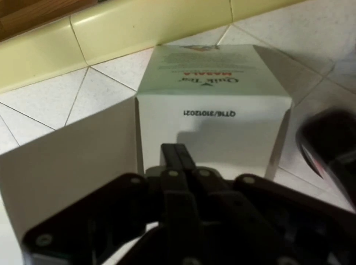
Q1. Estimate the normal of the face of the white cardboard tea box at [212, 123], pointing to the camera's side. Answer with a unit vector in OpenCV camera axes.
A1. [-0.03, 0.54, -0.84]

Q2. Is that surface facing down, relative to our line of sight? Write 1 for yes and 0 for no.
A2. 1

